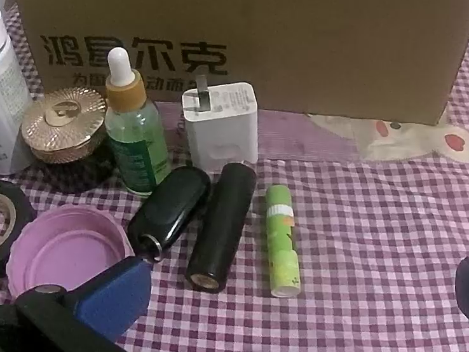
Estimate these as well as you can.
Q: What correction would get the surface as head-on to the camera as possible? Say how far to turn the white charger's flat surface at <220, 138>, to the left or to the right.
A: turn it 9 degrees to the left
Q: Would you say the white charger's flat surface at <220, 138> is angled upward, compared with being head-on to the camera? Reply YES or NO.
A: NO
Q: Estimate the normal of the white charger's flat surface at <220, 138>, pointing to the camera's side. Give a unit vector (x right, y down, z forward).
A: (0.14, 0.75, -0.65)
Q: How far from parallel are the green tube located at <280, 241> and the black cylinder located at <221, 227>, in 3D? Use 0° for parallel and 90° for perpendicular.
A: 15 degrees
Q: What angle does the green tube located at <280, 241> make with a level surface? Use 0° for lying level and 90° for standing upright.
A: 0 degrees
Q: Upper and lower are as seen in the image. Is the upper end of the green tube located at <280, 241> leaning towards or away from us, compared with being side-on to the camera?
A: away from us
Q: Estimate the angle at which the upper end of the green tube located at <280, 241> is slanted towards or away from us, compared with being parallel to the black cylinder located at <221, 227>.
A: 0 degrees
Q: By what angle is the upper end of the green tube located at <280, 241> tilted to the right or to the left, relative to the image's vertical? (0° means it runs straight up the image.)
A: 5 degrees to the left
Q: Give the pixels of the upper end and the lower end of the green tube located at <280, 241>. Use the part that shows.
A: <275, 184> and <285, 297>
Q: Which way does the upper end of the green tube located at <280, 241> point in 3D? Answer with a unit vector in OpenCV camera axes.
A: (0.00, -0.77, 0.63)
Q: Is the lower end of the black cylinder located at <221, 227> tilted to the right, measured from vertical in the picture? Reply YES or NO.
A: NO
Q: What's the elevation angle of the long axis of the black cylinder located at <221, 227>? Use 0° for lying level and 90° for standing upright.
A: 0 degrees
